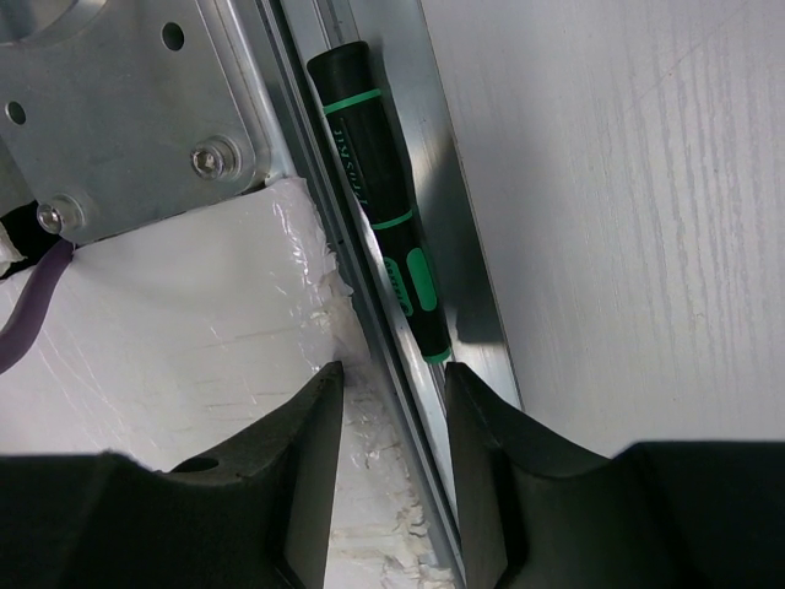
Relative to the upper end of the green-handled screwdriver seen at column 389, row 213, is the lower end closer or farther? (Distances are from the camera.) Farther
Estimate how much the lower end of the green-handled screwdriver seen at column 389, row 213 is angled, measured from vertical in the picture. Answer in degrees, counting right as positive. 19
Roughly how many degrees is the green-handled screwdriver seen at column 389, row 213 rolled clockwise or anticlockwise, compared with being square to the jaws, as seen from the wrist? Anticlockwise by 20°
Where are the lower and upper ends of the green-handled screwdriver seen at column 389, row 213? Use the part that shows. column 440, row 362 and column 332, row 49
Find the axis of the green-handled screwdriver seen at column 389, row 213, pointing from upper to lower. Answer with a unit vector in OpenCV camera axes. [0.32, 0.89, 0.33]
